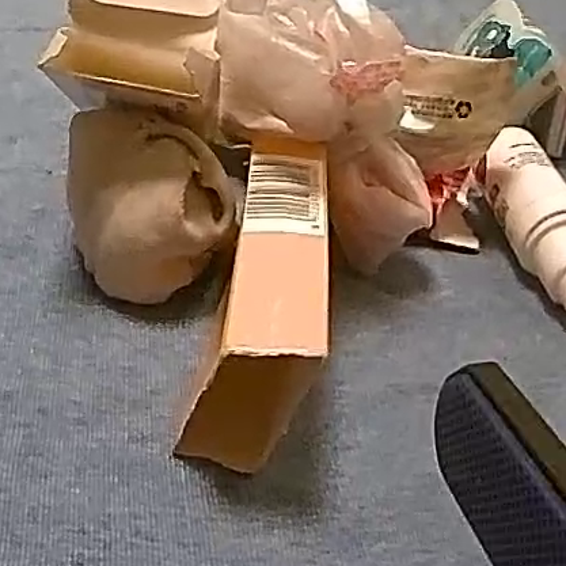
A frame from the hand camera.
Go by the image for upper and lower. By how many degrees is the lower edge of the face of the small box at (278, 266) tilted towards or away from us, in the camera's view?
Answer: 49 deg towards us
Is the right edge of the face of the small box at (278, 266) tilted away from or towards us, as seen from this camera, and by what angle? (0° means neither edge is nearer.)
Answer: 4 deg away from us
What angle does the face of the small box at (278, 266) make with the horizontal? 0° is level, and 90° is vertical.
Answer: 5 deg
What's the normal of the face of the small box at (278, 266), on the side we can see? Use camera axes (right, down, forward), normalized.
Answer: (0.05, -0.75, -0.66)
